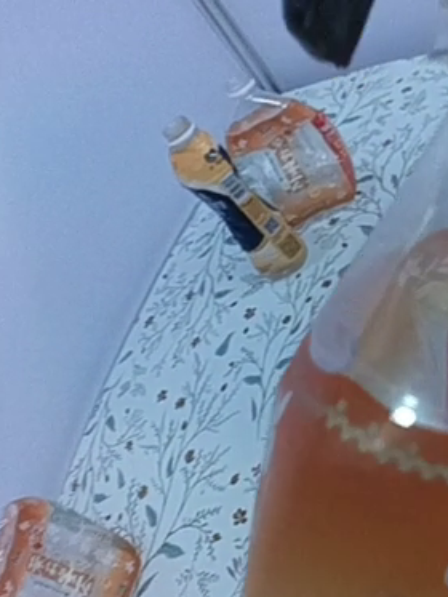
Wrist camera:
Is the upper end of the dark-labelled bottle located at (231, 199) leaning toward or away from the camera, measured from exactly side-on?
toward the camera

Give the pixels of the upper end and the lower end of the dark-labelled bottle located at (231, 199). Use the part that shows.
(168, 126) and (295, 271)

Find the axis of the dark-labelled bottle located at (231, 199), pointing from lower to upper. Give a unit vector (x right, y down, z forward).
(-0.62, -0.57, -0.54)

